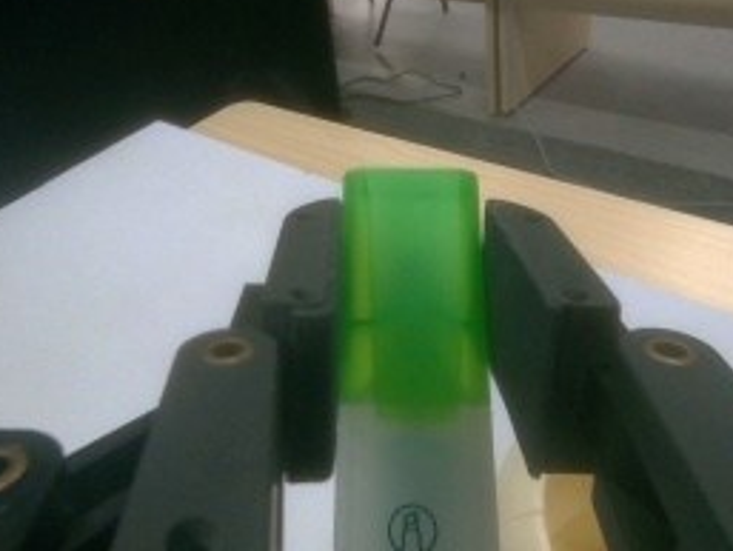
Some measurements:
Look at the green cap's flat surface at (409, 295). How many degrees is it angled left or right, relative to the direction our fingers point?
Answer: left by 1°
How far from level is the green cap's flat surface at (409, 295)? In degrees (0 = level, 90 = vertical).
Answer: 35°
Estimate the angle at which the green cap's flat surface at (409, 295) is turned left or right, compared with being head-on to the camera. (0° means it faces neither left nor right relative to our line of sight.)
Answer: right by 5°
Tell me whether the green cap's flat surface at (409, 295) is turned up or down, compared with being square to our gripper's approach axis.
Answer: up
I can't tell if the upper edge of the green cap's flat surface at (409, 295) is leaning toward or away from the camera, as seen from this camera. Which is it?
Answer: away from the camera
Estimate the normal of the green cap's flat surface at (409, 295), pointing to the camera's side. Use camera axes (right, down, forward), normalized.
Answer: (0.01, -0.20, -0.98)
